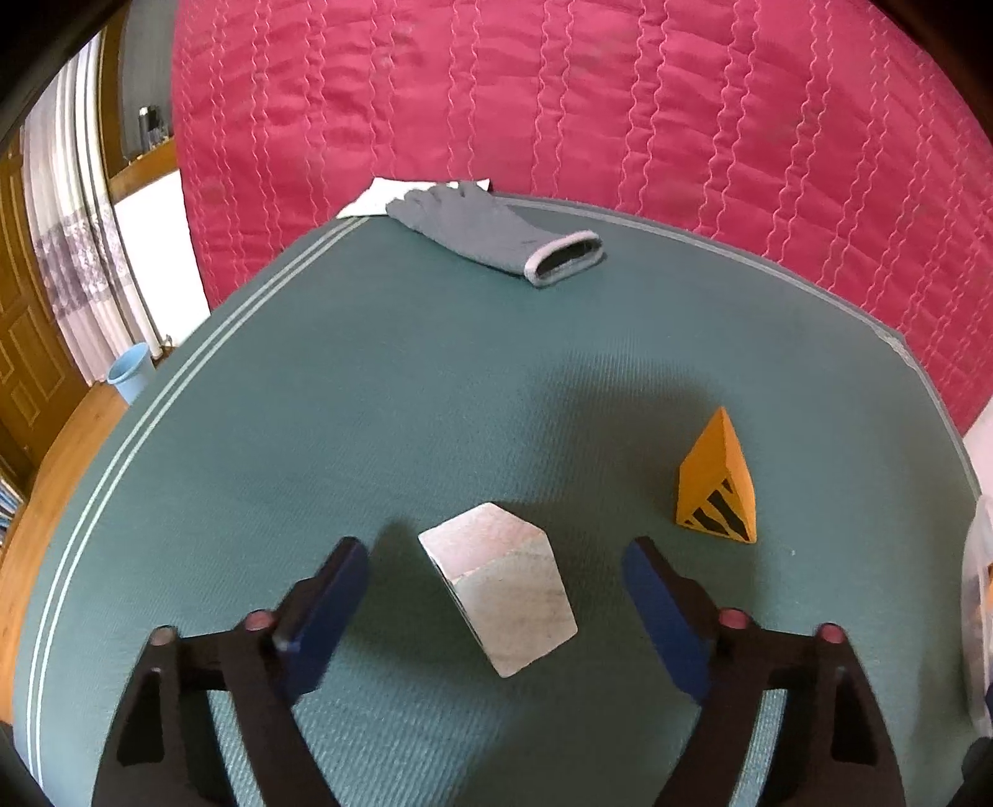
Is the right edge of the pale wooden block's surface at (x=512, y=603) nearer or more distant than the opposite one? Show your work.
Normal (right, down, forward): [0.37, 0.01, -0.93]
Result: more distant
